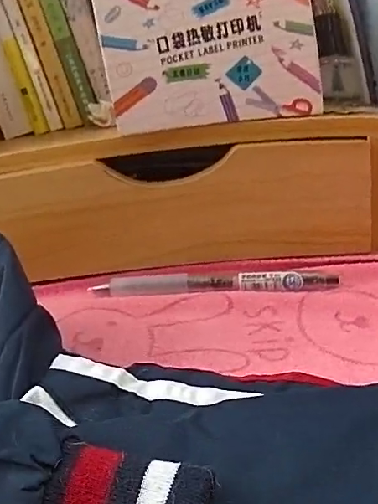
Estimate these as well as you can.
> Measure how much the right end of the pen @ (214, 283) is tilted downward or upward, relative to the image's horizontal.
2° up.
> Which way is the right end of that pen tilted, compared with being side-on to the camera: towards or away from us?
Towards.
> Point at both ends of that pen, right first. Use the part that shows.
(339, 281) and (90, 289)
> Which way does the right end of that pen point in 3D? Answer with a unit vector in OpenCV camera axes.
[0.98, -0.06, -0.18]
